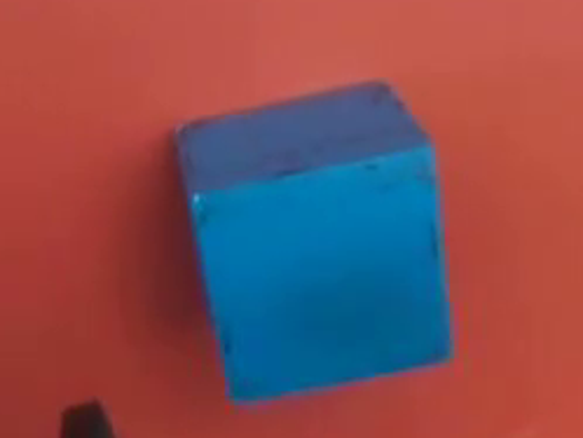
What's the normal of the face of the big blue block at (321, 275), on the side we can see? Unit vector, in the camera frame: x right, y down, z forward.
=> (0.14, 0.37, -0.92)
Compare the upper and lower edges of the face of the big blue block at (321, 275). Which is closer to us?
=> the upper edge
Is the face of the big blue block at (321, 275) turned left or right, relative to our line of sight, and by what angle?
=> 10° right
